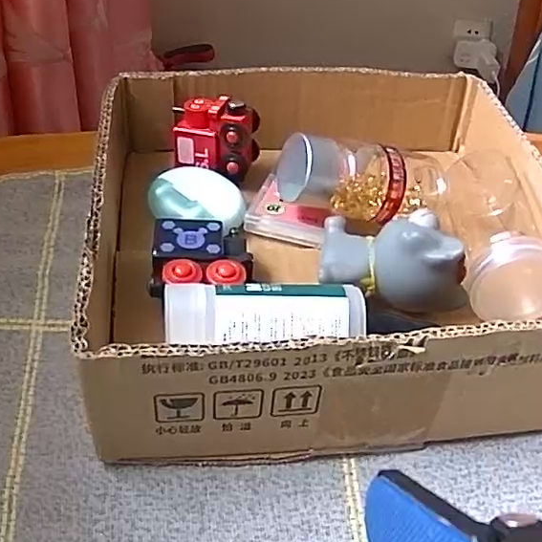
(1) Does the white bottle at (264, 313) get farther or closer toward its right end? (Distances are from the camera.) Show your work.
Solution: Ends: right (365, 310); left (164, 316)
Axis, left to right (right, down, forward): [0.98, -0.02, 0.18]
Result: Farther
